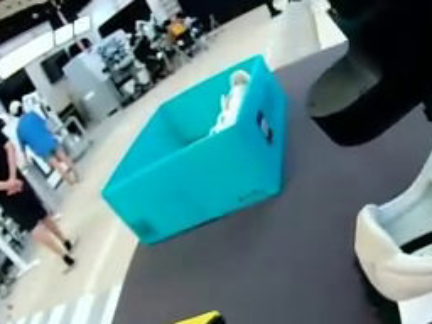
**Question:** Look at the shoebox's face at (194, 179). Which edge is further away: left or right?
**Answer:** left

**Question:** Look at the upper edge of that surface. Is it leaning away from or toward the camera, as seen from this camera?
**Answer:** toward

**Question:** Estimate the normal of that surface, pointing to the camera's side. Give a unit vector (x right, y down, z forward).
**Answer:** x=-0.15, y=0.57, z=-0.81

